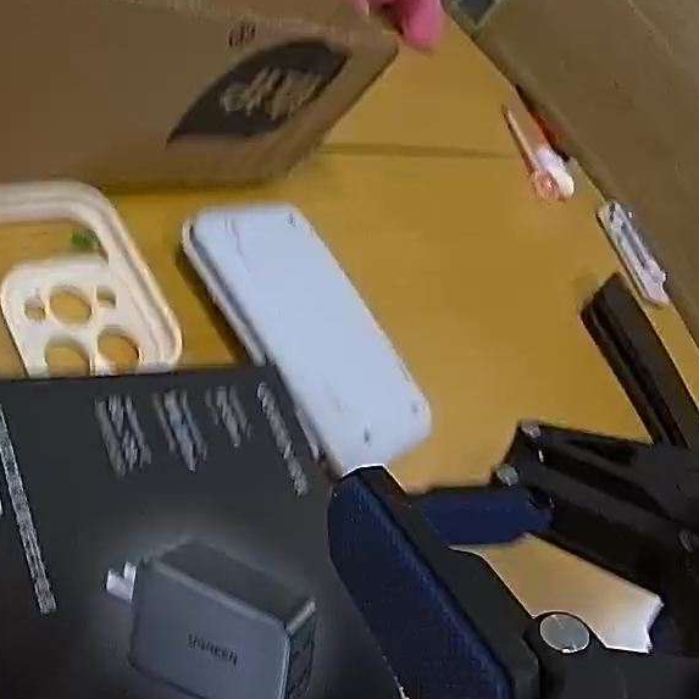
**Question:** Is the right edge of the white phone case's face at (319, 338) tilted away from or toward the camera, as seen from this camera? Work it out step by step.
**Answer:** Normal (right, down, forward): (0.64, -0.53, -0.56)
Result: Away from the camera

